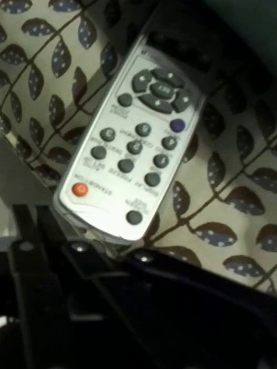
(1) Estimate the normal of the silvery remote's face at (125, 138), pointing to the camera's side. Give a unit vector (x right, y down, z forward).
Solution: [0.39, -0.24, -0.89]
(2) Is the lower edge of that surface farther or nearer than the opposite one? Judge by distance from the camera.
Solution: Nearer
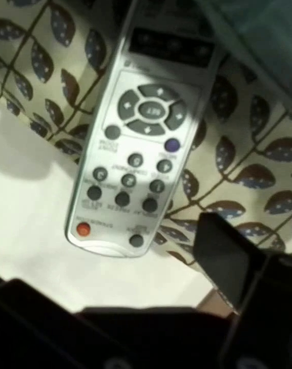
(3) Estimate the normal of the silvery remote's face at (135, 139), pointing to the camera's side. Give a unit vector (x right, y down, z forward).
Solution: [0.20, 0.36, -0.91]
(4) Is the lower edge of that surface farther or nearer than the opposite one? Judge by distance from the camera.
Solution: Farther
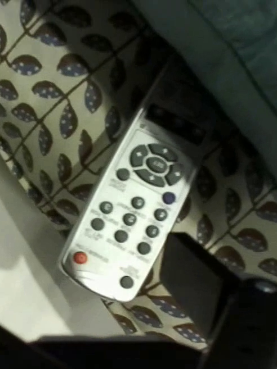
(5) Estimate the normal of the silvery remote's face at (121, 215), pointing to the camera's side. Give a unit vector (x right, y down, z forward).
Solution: [0.33, -0.13, -0.93]
